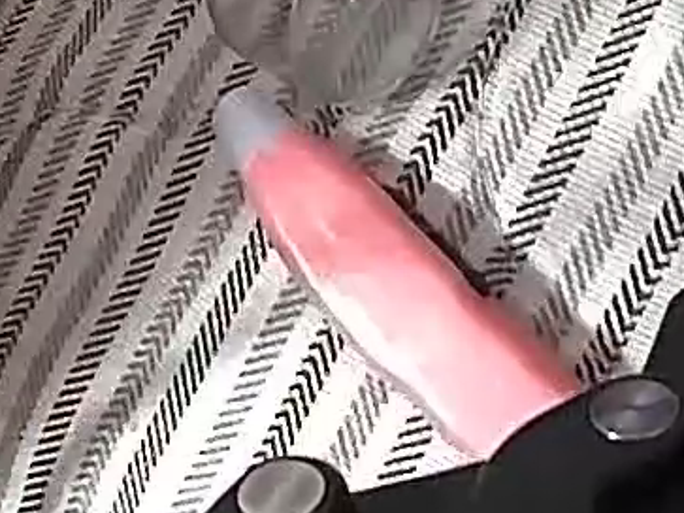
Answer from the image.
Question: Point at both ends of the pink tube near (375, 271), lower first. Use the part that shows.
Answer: (539, 435) and (225, 94)

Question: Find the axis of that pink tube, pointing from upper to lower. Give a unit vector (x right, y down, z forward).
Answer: [0.61, 0.66, -0.45]

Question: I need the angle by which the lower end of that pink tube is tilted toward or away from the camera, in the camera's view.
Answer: 26 degrees toward

